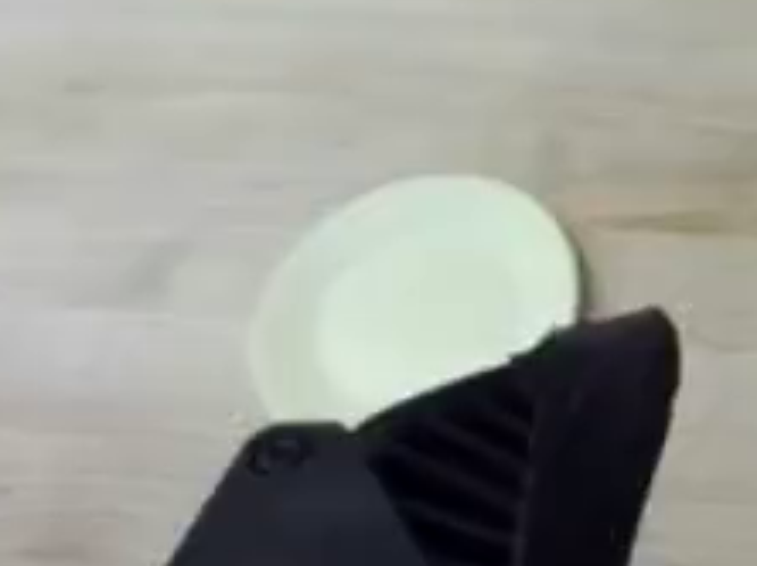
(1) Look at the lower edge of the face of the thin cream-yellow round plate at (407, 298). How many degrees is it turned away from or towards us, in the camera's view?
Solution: 28° towards us.
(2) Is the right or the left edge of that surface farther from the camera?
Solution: The left edge.
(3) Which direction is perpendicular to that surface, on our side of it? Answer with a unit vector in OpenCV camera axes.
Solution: (-0.43, -0.44, -0.79)
